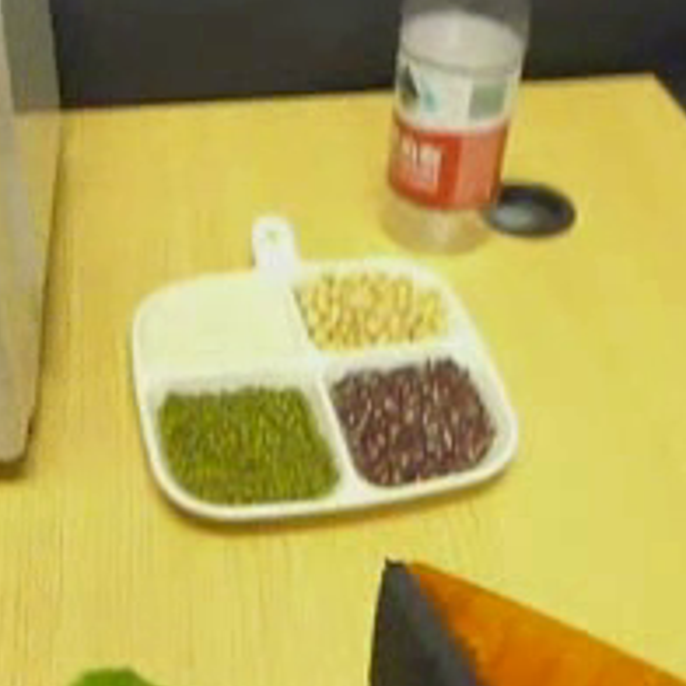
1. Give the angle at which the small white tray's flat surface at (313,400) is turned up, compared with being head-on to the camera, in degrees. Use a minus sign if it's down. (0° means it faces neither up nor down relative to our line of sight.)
40
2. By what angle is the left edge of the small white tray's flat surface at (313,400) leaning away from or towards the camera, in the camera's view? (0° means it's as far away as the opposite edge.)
4 deg towards the camera.
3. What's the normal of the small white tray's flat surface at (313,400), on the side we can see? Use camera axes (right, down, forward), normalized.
(0.07, -0.68, -0.73)
